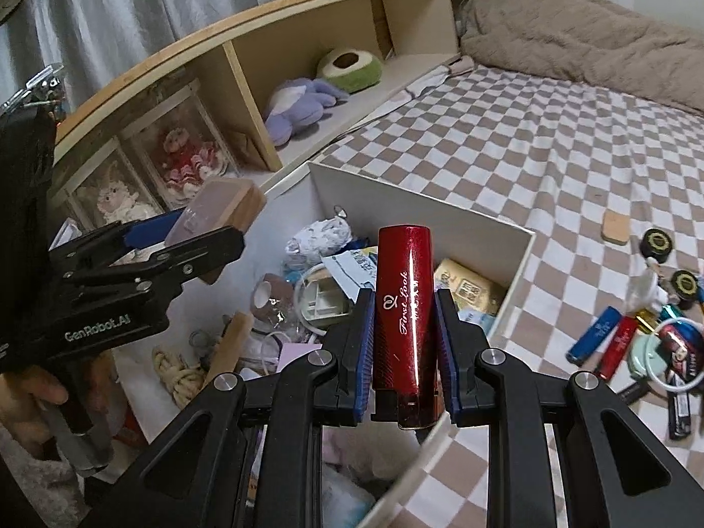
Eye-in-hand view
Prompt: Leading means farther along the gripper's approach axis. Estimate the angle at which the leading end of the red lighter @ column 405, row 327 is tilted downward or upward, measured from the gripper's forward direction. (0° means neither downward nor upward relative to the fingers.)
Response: Upward by 42 degrees

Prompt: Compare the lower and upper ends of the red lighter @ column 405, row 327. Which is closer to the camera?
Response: The lower end

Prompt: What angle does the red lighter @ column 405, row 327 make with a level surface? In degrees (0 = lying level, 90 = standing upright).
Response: 11 degrees

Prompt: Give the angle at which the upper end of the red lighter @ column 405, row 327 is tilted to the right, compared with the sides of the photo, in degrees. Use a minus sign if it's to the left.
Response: 1

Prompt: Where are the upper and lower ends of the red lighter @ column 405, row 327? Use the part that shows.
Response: column 407, row 225 and column 403, row 428

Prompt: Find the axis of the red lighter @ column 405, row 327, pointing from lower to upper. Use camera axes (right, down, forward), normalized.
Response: x=0.10, y=-0.91, z=0.41

